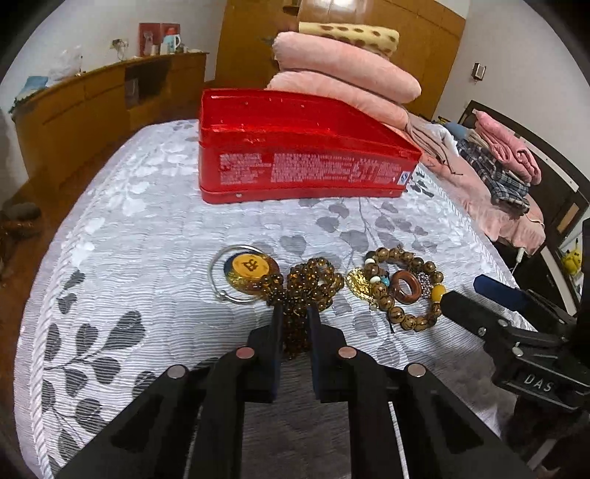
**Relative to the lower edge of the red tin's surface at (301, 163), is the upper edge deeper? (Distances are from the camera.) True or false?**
False.

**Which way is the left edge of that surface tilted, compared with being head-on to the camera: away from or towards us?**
Towards.

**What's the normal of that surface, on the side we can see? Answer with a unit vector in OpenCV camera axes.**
[0.33, 0.71, -0.63]

